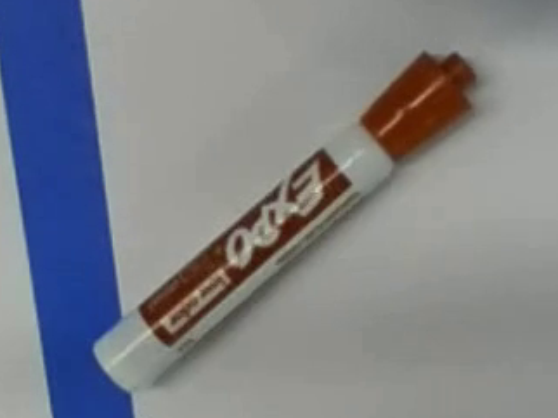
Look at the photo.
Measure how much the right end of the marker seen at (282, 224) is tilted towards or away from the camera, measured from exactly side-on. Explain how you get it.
Ends: right (467, 64); left (108, 375)
Axis, left to right (right, down, forward): (0.75, -0.65, -0.09)
Result: 6 degrees towards the camera
